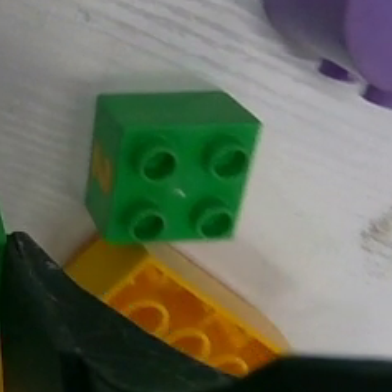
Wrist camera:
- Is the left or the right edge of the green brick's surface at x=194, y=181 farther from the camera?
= Right.
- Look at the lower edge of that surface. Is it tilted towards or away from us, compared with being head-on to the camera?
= Away.
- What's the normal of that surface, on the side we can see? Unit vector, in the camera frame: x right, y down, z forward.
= [0.39, 0.45, -0.80]
